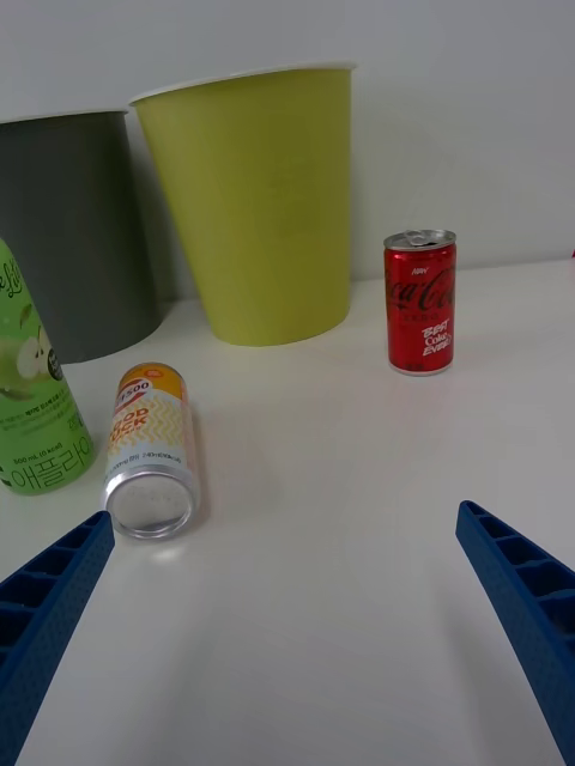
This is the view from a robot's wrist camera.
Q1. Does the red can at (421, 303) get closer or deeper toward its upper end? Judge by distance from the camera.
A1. closer

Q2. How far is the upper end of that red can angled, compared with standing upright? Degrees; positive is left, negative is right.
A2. 1

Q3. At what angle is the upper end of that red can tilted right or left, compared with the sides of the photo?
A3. left by 1°

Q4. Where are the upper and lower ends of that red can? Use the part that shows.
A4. (419, 230) and (422, 374)

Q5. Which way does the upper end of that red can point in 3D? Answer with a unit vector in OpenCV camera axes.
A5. x=-0.16, y=-0.85, z=-0.50

